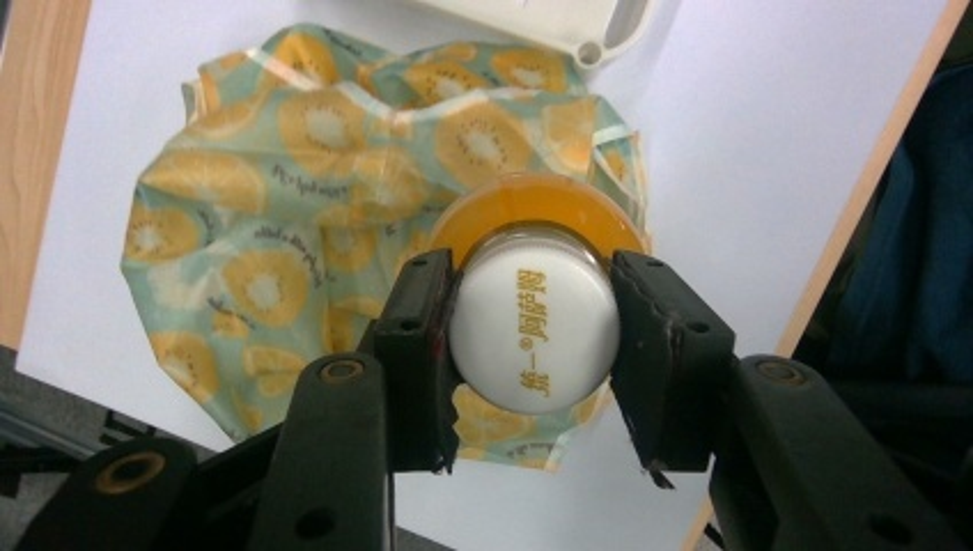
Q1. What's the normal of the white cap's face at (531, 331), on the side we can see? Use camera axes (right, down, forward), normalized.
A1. (-0.07, 0.20, -0.98)

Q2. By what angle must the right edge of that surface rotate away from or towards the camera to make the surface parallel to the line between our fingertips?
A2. turn it 4° away from the camera

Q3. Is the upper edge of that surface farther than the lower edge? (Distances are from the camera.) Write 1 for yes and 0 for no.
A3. 0

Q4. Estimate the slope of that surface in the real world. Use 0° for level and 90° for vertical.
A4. 4°

